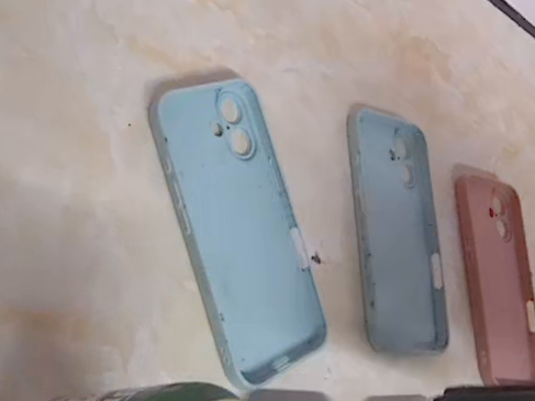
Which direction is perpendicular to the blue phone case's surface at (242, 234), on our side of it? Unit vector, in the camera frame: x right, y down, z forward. (0.69, -0.23, -0.69)
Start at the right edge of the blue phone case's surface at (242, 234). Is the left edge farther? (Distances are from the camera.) No
